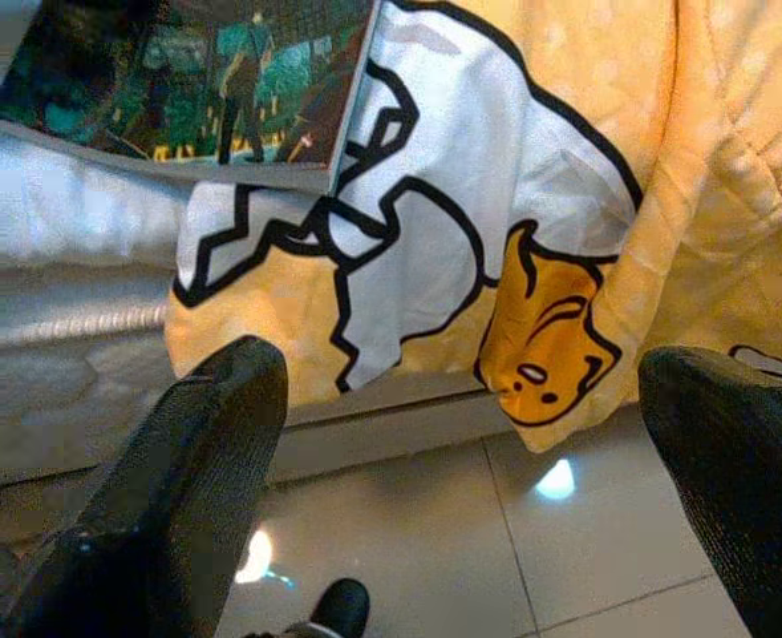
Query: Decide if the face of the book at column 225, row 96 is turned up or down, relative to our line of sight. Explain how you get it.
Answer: Normal (right, down, forward): [-0.13, -0.12, -0.98]
Result: up
